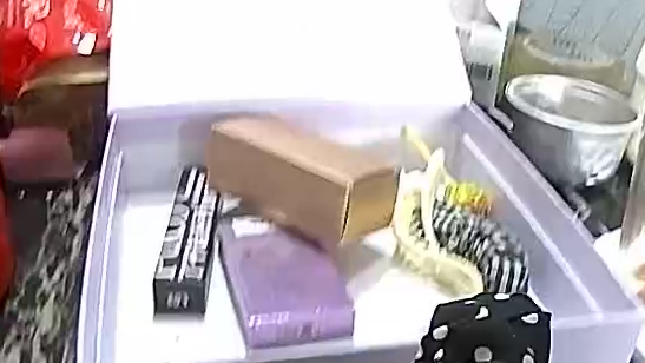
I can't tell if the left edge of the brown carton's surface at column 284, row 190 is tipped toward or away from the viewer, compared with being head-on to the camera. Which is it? Away from the viewer.
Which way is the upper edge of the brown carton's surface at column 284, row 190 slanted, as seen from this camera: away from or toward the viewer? Toward the viewer.
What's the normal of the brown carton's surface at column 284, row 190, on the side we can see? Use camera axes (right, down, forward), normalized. [-0.62, 0.16, -0.76]
